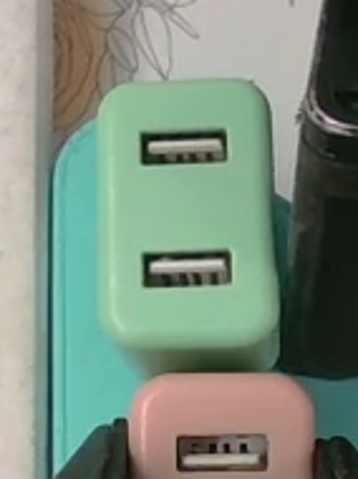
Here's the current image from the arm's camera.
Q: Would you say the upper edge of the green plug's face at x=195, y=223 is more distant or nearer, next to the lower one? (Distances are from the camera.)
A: more distant
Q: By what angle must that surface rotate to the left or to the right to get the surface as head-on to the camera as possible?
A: turn it 7° right
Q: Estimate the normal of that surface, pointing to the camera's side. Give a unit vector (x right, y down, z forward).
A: [-0.13, -0.24, -0.96]
